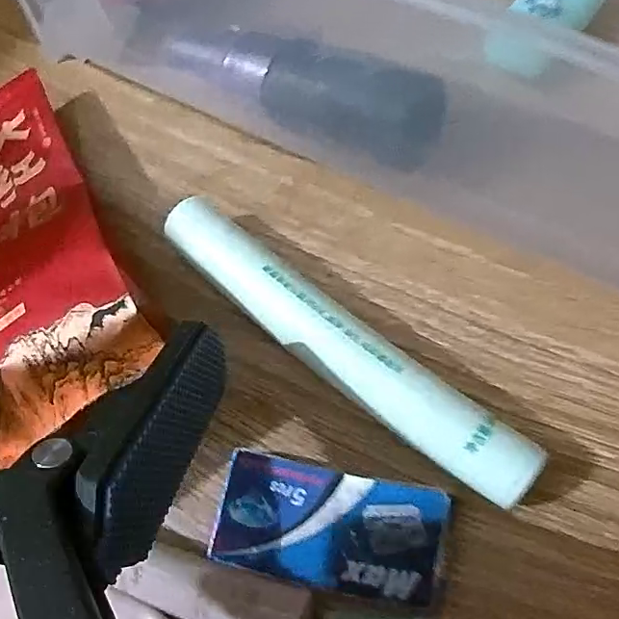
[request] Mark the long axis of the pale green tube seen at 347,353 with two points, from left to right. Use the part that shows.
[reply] 175,206 and 531,484
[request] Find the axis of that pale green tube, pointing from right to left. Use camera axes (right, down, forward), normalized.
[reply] (-0.72, -0.57, 0.40)
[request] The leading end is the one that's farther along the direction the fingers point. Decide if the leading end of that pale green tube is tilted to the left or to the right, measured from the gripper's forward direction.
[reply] Left
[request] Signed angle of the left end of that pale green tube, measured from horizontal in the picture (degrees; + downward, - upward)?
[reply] -38
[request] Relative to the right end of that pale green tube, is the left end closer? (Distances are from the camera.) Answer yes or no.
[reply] No
